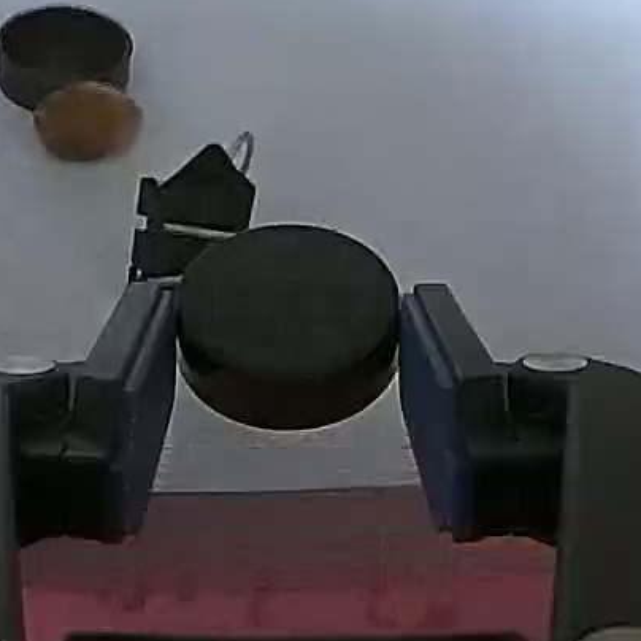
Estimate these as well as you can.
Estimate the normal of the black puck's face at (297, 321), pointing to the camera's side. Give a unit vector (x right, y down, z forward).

(-0.01, -0.68, -0.73)

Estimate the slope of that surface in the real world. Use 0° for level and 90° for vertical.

10°

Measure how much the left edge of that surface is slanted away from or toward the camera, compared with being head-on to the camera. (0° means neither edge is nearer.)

away by 2°

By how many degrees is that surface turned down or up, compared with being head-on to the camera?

up by 43°

